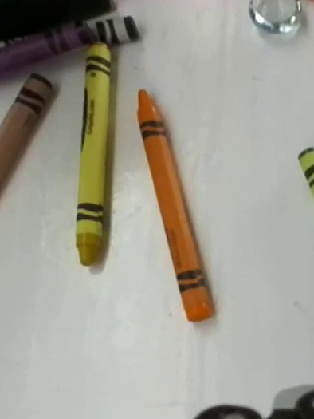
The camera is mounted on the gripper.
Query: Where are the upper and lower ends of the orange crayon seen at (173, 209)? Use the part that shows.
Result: (143, 90) and (201, 320)
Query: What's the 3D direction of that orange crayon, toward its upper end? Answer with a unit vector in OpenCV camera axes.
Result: [-0.19, -0.86, 0.47]
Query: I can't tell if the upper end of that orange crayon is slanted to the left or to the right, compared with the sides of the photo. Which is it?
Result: to the left
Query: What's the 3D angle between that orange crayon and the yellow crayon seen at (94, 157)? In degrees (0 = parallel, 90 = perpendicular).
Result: 13 deg
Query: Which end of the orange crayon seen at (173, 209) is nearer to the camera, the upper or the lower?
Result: the lower end
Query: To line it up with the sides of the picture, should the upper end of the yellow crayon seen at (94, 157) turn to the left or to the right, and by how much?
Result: turn it 3 deg to the left
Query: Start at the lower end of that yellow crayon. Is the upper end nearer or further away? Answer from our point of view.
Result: further away
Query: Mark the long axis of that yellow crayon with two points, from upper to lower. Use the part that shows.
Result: (100, 42) and (88, 265)
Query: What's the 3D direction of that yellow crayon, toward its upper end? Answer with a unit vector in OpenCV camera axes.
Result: [0.03, -0.91, 0.41]
